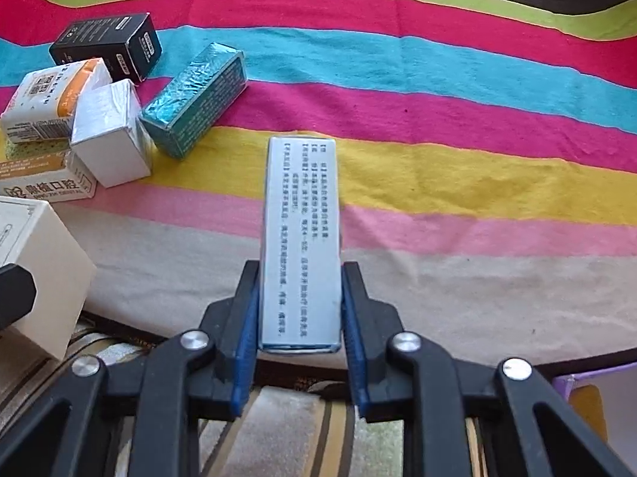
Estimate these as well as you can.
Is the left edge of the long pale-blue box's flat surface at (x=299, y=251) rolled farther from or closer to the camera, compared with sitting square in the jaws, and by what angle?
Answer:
Closer by 2°.
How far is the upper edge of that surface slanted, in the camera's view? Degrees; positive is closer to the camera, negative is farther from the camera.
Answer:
-18
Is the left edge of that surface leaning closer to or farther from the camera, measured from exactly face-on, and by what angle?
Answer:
Closer by 2°.
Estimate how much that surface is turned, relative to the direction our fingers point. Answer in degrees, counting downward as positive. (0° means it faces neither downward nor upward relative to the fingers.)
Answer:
-44
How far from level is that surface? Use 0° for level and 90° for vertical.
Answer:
5°.
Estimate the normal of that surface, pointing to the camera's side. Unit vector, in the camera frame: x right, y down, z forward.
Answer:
x=0.07, y=-0.34, z=-0.94
